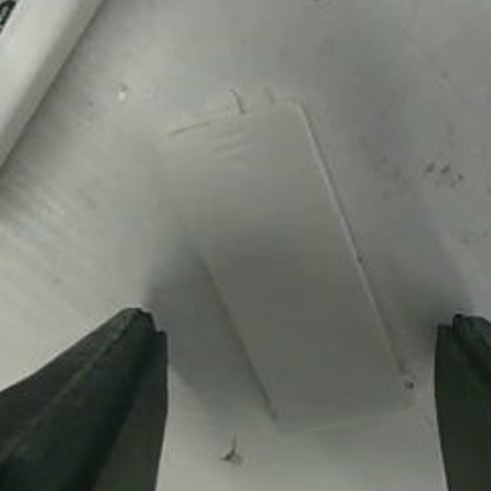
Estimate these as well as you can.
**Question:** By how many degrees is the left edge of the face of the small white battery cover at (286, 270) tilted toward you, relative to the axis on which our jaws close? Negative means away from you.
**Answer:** -4

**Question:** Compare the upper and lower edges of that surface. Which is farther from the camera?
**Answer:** lower

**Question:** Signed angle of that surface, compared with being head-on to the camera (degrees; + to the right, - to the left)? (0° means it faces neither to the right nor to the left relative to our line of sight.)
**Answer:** -7

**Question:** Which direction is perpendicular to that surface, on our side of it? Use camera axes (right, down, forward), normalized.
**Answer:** [-0.14, 0.51, -0.85]

